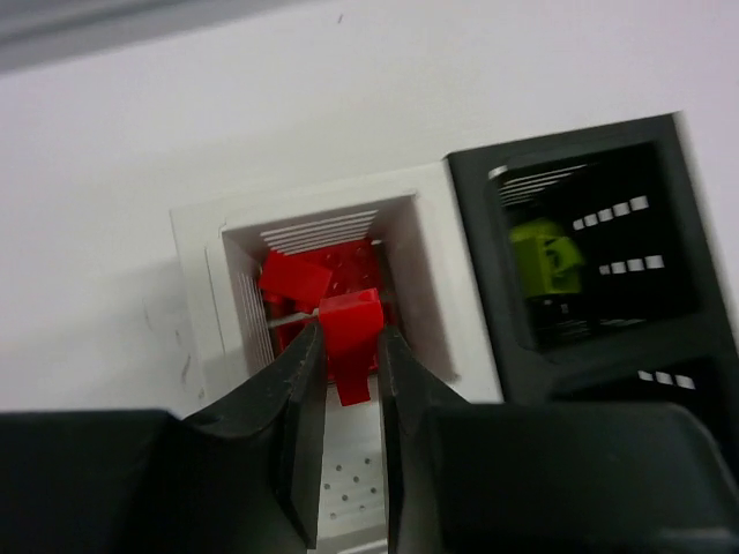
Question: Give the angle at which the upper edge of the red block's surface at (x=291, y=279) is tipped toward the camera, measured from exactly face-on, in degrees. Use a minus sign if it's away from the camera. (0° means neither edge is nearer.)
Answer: -3

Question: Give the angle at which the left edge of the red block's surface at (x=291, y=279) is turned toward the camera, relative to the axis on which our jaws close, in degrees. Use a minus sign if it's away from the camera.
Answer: 8

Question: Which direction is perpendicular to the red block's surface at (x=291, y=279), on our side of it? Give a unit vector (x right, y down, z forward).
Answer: [0.14, -0.05, -0.99]

